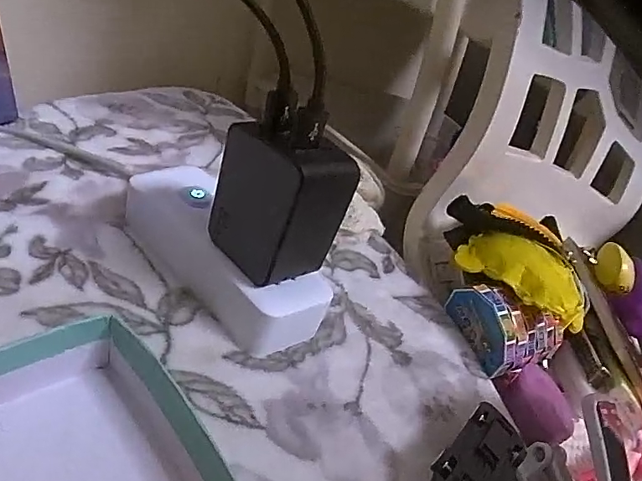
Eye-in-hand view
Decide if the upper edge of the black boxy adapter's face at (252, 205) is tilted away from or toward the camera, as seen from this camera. Toward
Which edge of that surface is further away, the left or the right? Left
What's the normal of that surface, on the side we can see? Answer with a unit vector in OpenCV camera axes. [-0.62, 0.23, -0.75]
